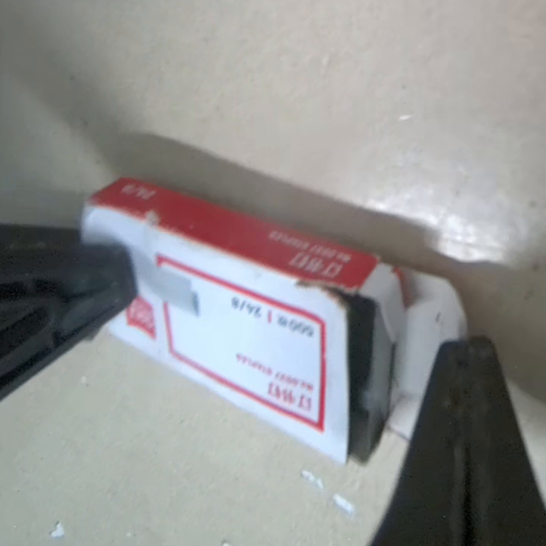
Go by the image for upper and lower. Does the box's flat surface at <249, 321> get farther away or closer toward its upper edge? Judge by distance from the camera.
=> Closer
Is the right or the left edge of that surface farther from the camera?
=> Left
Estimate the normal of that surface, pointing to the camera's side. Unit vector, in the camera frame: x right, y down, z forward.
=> (-0.65, 0.47, -0.60)
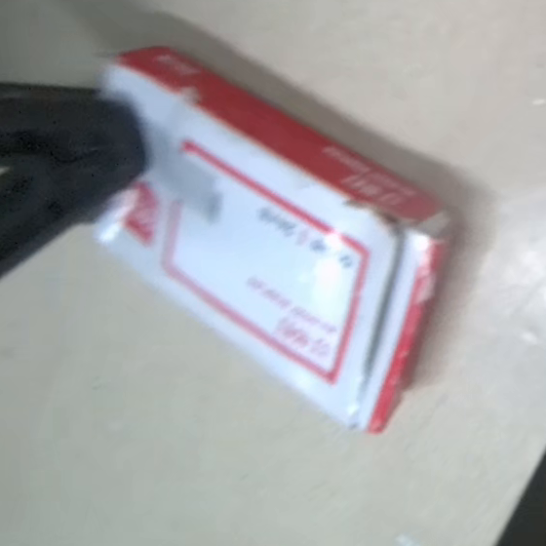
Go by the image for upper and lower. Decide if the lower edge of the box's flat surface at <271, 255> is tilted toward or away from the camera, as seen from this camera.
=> Away
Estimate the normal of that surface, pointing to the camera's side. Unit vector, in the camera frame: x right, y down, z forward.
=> (-0.74, 0.29, -0.61)
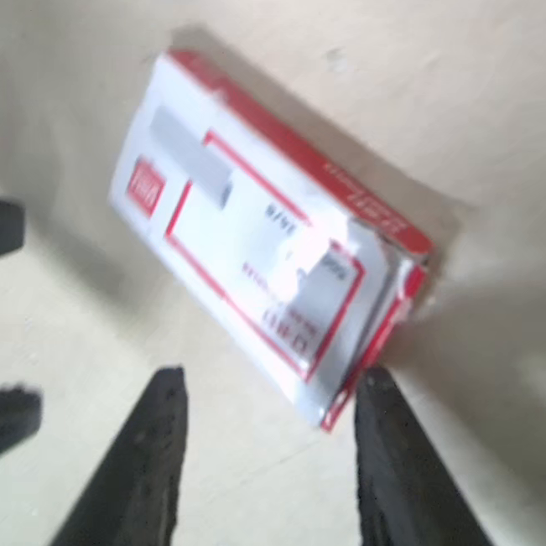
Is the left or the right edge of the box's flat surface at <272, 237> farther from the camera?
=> Left
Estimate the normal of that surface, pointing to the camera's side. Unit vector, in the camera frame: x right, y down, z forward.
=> (-0.54, 0.24, -0.80)
